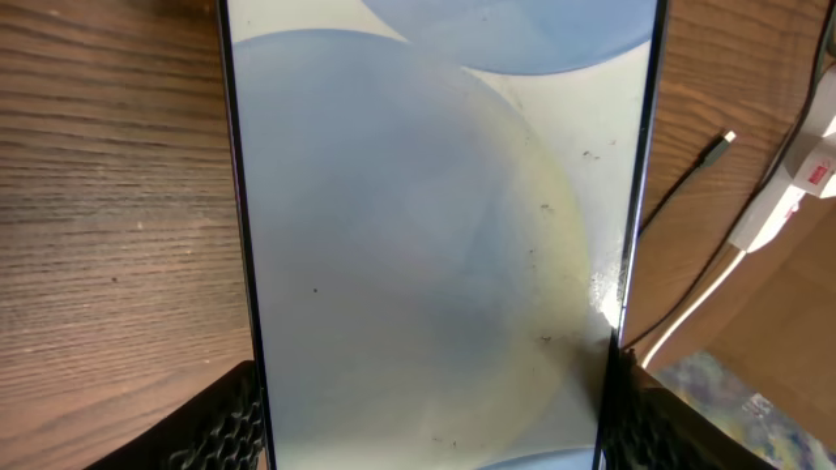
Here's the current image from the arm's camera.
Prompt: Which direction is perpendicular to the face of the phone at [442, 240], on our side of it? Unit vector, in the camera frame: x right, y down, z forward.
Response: [0.07, 0.31, -0.95]

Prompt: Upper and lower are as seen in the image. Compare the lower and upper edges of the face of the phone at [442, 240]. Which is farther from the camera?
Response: lower

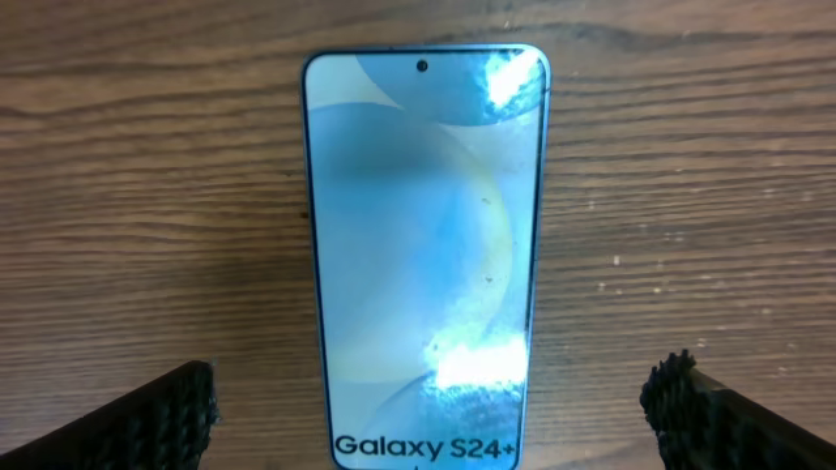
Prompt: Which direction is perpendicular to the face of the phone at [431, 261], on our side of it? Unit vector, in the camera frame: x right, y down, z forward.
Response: [-0.04, 0.27, -0.96]

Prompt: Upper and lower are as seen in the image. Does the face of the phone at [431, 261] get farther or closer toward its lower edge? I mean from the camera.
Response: farther

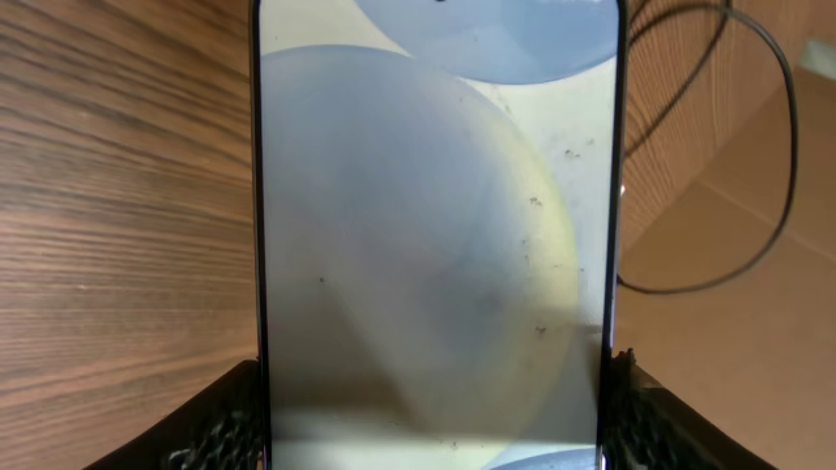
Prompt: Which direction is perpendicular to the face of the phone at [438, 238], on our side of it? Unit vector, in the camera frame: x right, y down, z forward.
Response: [0.04, 0.18, -0.98]

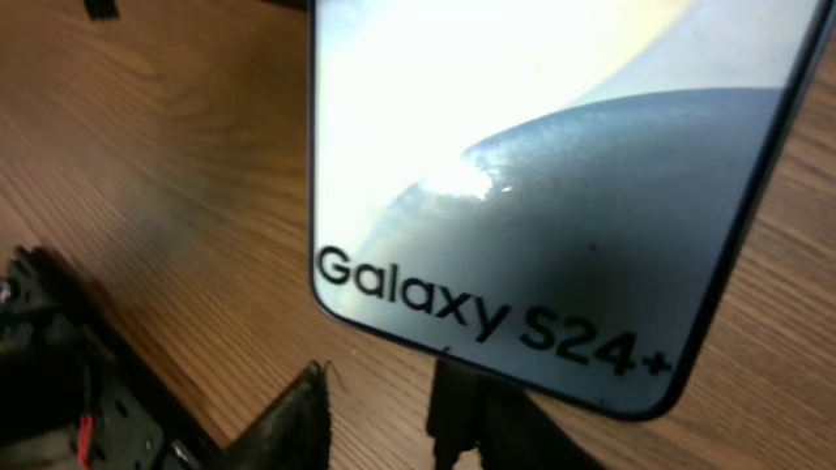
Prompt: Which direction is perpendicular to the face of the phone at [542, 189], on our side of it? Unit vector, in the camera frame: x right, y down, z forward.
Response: [-0.35, 0.32, -0.88]

